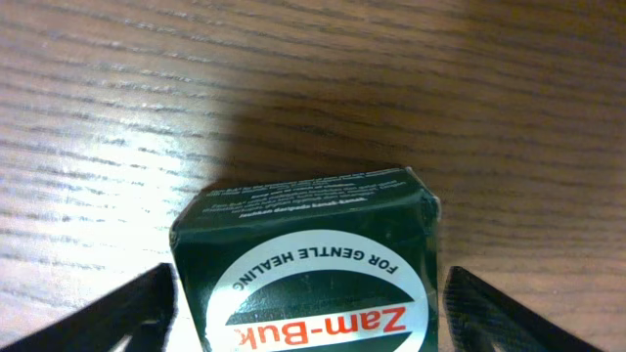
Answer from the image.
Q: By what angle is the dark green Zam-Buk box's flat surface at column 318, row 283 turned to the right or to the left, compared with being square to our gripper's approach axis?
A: 2 degrees right
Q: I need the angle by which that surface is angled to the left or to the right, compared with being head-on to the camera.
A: 4 degrees right
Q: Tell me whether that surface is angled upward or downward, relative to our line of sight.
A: down
